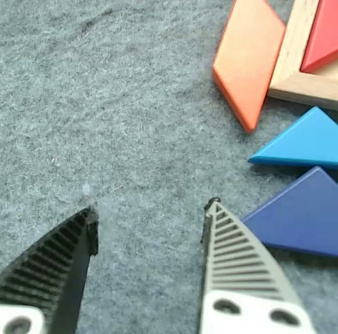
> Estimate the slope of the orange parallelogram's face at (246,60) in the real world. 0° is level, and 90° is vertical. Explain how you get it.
Normal (right, down, forward): (-0.08, -0.18, -0.98)
Up: (-0.10, -0.19, -0.98)
Result: 2°
